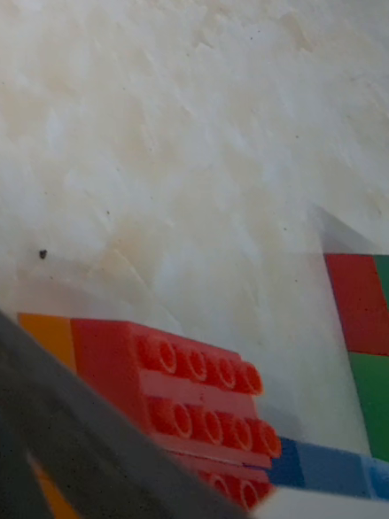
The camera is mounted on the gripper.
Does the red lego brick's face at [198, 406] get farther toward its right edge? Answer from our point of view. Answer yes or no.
Yes.
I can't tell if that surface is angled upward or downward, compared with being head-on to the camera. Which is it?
Upward.
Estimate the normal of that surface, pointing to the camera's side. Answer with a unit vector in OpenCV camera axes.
x=0.86, y=-0.21, z=-0.46
